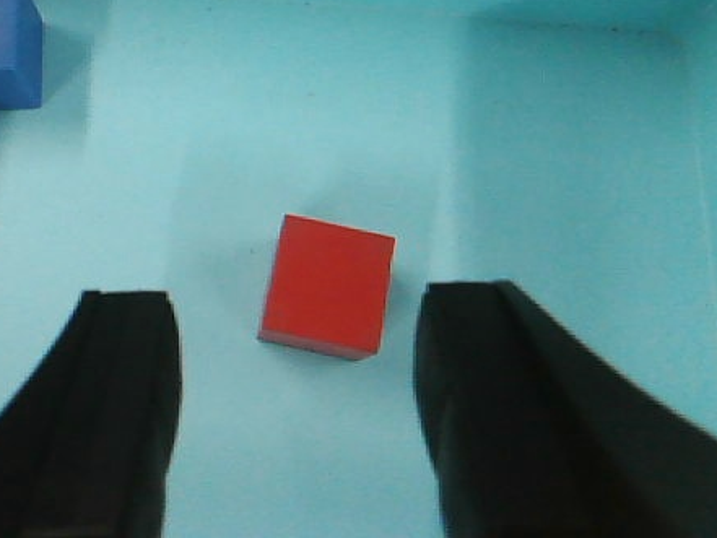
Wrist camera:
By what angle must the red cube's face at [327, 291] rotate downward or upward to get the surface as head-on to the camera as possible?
Turn it downward by 7 degrees
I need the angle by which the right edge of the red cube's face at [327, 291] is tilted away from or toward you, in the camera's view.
Away from me by 8 degrees
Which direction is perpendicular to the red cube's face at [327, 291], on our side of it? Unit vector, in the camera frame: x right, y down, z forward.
(0.17, -0.15, -0.97)
